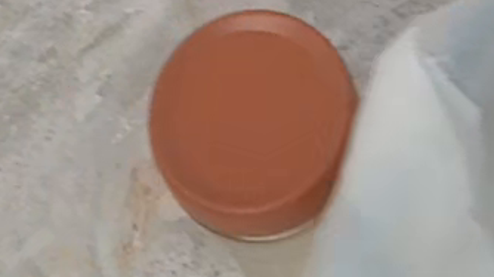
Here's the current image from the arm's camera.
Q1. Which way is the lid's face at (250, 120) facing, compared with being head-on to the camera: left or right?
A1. Left

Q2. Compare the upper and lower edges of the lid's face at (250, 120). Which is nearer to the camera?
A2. Lower

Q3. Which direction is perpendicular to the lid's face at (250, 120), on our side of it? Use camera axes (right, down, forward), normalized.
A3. (-0.27, -0.29, -0.92)

